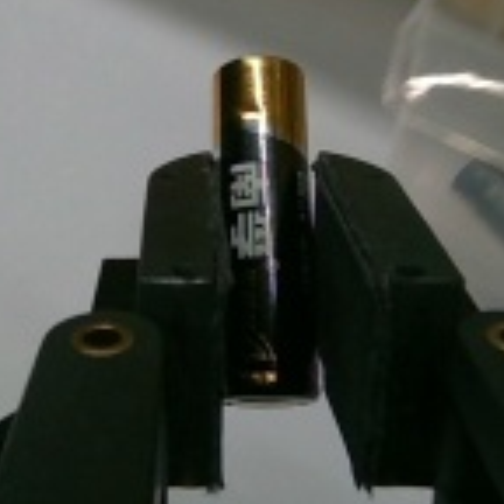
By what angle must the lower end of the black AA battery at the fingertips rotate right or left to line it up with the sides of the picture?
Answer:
turn it 3° left
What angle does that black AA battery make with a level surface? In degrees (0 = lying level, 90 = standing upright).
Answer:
13°
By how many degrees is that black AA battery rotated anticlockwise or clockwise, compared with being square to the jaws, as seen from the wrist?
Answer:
1° anticlockwise
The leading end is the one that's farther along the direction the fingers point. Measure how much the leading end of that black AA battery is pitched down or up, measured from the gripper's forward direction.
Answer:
48° up
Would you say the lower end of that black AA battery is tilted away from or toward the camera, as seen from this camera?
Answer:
toward the camera
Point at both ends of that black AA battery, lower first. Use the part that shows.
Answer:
275,401 and 257,57
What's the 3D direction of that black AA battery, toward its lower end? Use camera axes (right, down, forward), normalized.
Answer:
[0.04, 0.95, -0.30]
